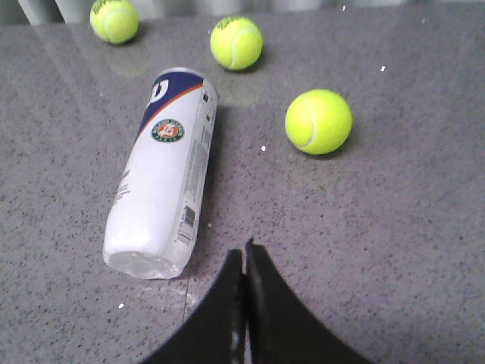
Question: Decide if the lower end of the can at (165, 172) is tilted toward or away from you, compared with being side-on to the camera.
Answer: Toward

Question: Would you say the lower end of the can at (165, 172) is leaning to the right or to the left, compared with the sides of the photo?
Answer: Left

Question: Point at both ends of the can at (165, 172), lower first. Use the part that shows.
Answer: (140, 278) and (189, 69)

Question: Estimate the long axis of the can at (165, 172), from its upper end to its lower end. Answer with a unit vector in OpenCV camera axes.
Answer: x=-0.06, y=0.81, z=-0.58

